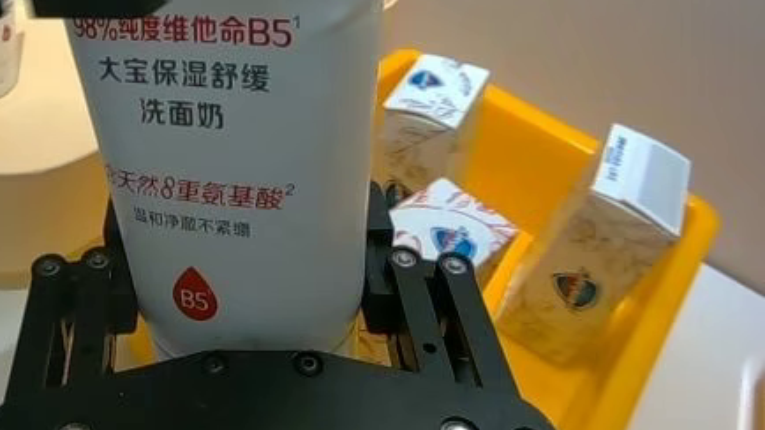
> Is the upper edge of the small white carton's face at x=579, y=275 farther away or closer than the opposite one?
Closer.
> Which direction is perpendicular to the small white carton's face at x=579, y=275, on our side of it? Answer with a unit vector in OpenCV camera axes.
x=-0.46, y=0.52, z=-0.72
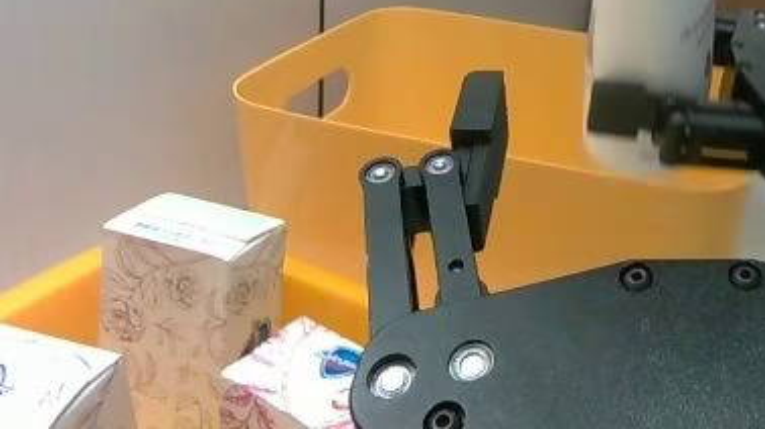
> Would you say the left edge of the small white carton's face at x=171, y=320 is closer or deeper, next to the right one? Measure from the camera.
Deeper.
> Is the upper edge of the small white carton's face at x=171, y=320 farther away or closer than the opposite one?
Closer.
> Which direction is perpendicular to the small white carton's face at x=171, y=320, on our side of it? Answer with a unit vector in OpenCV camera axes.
x=-0.49, y=0.42, z=-0.76
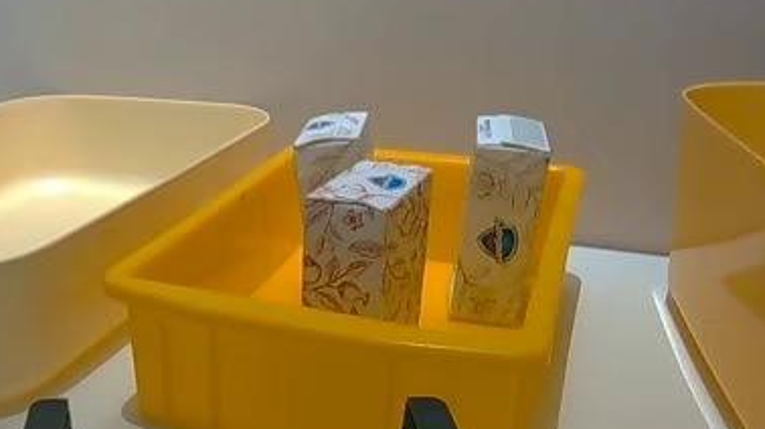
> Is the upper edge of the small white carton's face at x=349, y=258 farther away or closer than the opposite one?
Closer.
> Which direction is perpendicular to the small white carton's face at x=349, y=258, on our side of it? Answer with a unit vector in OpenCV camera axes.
x=-0.33, y=0.31, z=-0.89
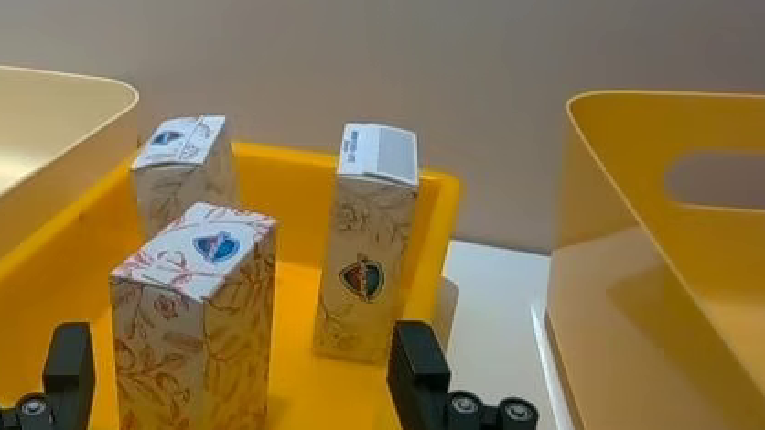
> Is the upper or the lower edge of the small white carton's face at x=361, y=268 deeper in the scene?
Lower.
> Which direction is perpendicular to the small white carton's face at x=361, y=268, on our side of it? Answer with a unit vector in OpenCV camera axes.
x=-0.07, y=0.46, z=-0.89
